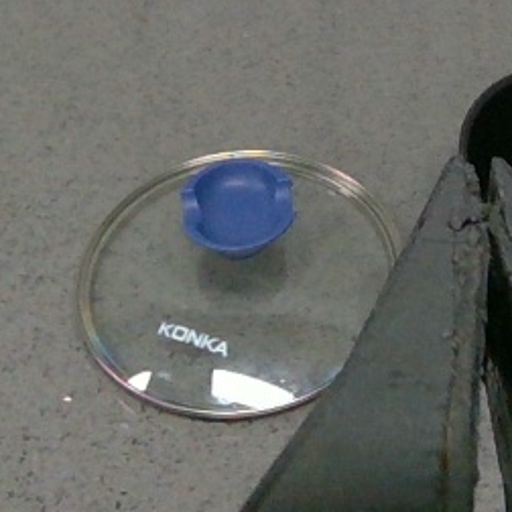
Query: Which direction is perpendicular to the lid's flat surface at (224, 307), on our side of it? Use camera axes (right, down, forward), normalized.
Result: [-0.03, -0.66, -0.75]
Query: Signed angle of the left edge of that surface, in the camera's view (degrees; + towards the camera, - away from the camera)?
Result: -4
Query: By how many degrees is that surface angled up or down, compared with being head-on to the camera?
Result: Up by 38 deg
